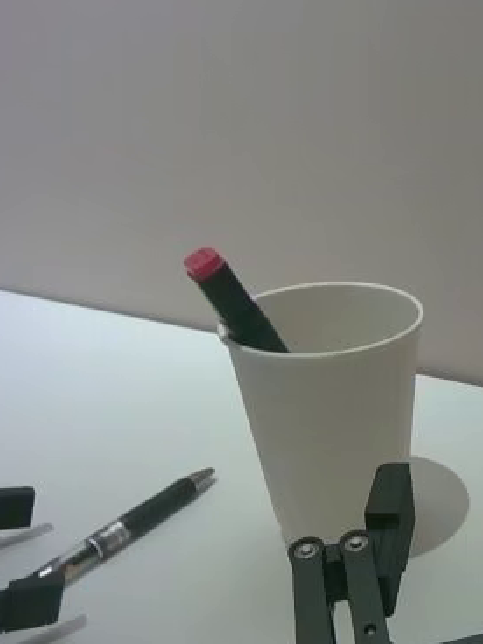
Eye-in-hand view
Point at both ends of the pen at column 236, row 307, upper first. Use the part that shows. column 192, row 253 and column 277, row 358
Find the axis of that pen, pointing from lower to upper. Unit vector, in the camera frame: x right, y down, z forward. [-0.52, -0.68, -0.51]
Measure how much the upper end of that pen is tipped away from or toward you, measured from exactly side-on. Toward by 30°.
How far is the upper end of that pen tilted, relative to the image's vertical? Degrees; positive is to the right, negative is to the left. -39
